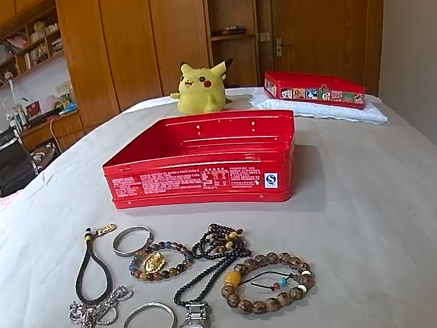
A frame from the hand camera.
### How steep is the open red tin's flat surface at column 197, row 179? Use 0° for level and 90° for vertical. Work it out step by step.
Normal (right, down, forward): x=-0.21, y=0.36, z=-0.91
Up: x=-0.12, y=-0.92, z=-0.38
Result: 88°

